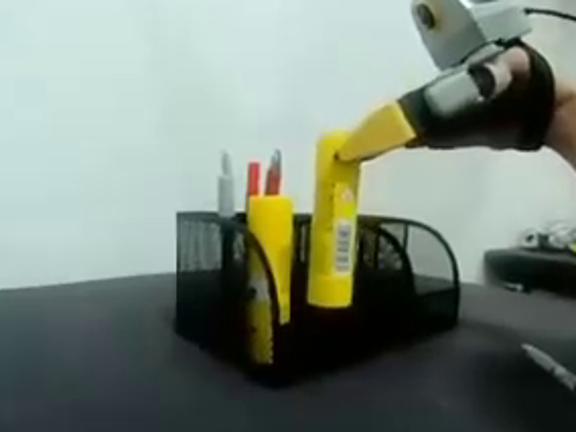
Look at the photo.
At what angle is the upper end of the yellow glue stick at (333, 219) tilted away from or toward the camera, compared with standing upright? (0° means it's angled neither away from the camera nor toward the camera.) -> 3 degrees toward.
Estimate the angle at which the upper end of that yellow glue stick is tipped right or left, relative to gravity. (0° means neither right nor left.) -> 1 degree left.
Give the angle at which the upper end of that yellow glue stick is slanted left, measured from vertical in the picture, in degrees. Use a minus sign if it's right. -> -1
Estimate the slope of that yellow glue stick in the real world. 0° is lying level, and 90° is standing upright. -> 87 degrees.
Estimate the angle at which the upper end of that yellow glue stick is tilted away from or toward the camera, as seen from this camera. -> 5 degrees toward.
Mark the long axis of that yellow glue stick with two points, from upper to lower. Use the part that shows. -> (334, 132) and (331, 307)
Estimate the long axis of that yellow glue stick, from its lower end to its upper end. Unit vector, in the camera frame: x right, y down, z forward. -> (0.00, -1.00, -0.07)
